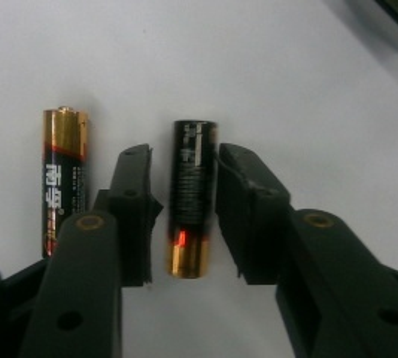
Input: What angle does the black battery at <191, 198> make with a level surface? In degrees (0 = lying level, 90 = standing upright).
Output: 1 degree
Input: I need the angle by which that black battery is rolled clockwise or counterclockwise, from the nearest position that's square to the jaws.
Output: 3 degrees CW
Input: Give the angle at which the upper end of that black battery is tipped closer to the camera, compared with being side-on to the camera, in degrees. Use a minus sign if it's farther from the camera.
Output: 8
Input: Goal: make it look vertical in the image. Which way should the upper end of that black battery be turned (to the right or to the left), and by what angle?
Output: Turn it 4 degrees left
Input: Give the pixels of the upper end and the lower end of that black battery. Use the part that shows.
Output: <196, 120> and <186, 277>
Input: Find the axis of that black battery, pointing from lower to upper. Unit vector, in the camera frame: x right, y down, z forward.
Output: x=0.07, y=-1.00, z=-0.06
